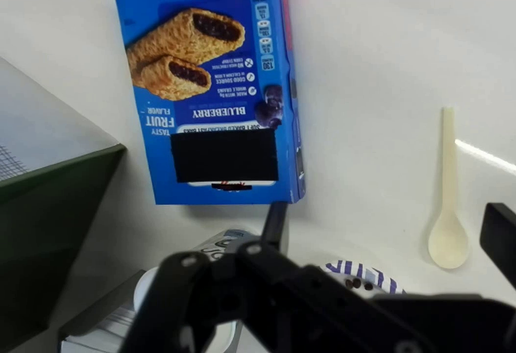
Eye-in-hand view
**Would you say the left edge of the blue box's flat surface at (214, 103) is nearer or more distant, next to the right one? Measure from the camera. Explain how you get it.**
Normal (right, down, forward): [-0.36, 0.26, -0.90]
Result: More distant.

